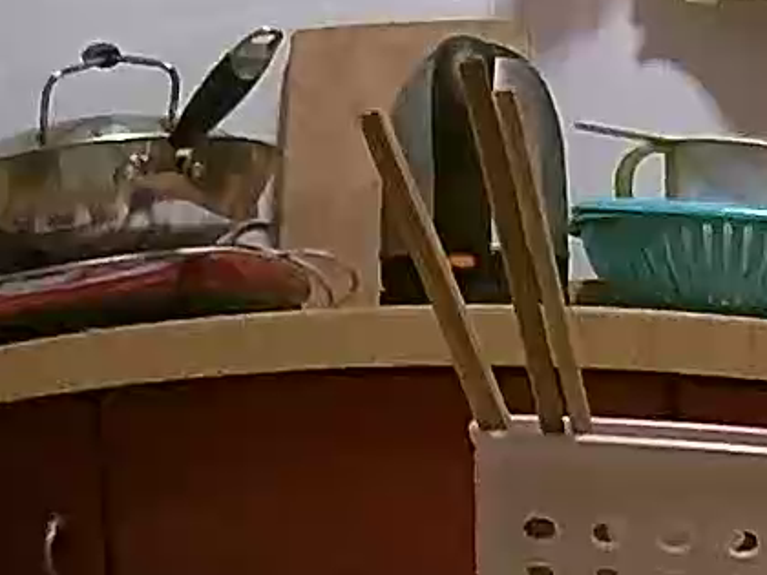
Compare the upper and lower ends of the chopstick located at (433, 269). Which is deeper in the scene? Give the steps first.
Ends: upper (369, 109); lower (495, 433)
Axis, lower to upper (right, down, forward): [-0.36, -0.92, -0.18]
Result: The lower end

